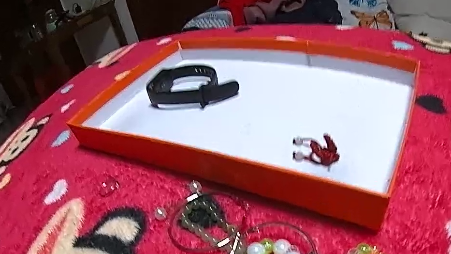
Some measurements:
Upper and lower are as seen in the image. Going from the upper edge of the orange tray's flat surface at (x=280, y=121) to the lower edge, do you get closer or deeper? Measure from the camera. closer
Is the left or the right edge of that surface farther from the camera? left
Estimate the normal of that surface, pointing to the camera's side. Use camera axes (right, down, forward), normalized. [-0.23, -0.80, -0.55]
